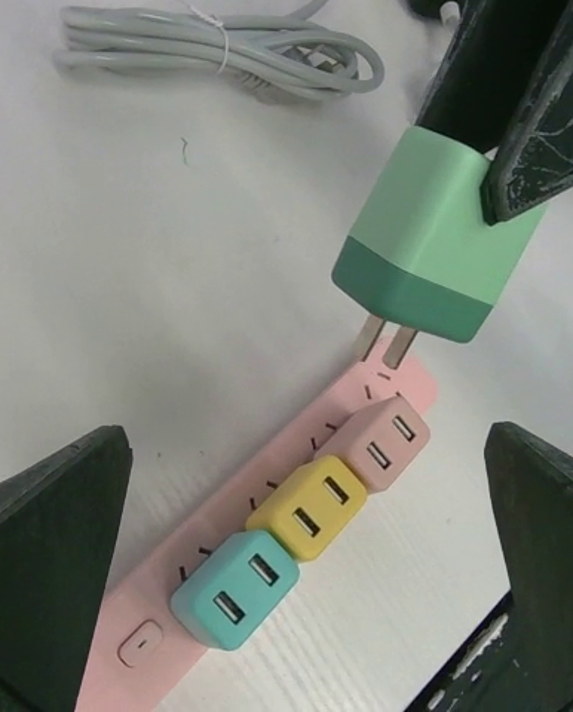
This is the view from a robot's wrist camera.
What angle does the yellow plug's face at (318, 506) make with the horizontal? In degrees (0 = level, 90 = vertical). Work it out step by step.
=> Normal (right, down, forward): [0.33, -0.29, -0.90]
Up: [0.35, -0.30, -0.89]
Result: 1 deg.
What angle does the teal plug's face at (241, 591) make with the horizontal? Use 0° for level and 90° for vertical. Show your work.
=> Normal (right, down, forward): [0.34, -0.31, -0.89]
Up: [0.35, -0.30, -0.89]
Result: 1 deg.
